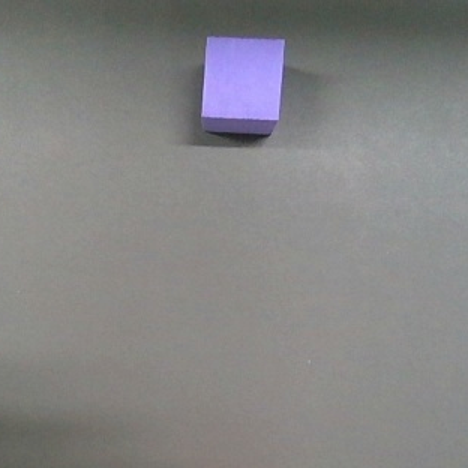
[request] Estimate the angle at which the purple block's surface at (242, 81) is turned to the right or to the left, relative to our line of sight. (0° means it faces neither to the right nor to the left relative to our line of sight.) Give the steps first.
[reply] Normal (right, down, forward): (-0.04, -0.02, -1.00)
Result: To the left by 2 degrees
